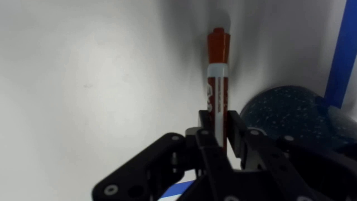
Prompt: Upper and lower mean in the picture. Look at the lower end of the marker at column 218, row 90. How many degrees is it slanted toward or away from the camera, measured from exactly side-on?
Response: toward by 4°

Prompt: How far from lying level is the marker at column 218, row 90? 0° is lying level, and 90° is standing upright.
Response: 33°

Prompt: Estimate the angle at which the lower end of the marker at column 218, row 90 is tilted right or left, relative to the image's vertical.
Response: right by 1°

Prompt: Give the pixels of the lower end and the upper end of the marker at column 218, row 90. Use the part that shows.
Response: column 220, row 152 and column 217, row 27

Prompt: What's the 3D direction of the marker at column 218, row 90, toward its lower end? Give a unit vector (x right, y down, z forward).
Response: x=0.02, y=1.00, z=-0.03

